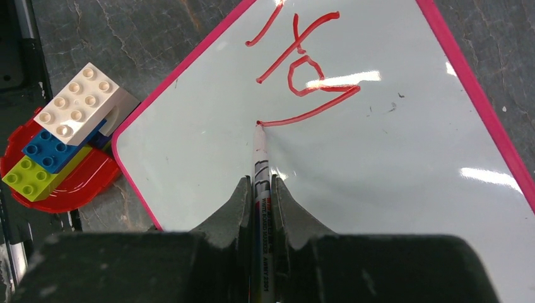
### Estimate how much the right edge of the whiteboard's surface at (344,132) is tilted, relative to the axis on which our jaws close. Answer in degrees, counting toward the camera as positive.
26

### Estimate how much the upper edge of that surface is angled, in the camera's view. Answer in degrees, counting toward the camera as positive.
14

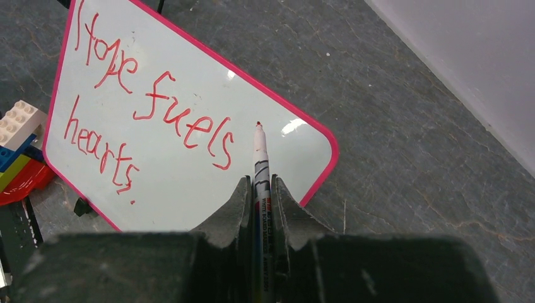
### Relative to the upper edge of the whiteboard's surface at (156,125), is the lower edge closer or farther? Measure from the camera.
farther

